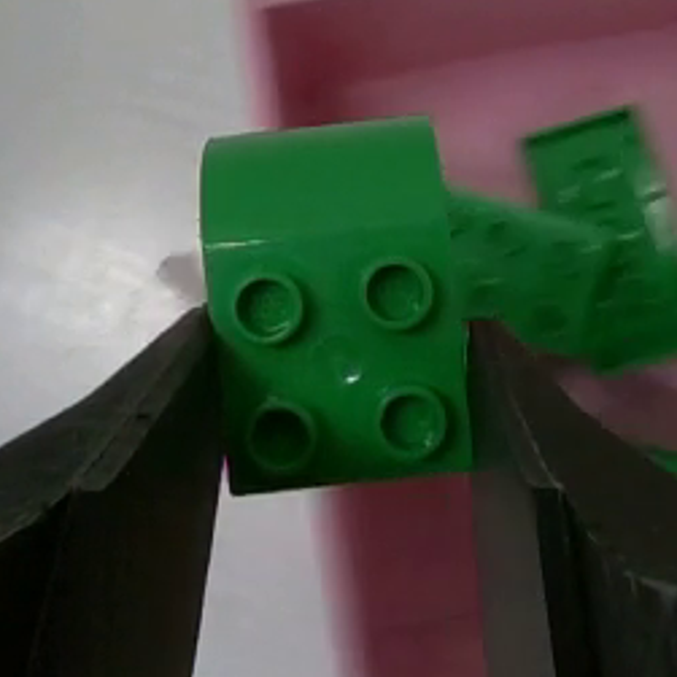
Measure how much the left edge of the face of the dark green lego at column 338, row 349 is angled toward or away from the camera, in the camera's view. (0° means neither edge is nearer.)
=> 1° away
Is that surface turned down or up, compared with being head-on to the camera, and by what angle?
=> 6° down
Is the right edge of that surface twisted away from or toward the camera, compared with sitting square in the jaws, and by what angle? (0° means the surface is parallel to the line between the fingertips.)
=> 2° away
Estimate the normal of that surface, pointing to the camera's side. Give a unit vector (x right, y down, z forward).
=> x=-0.02, y=0.10, z=-0.99
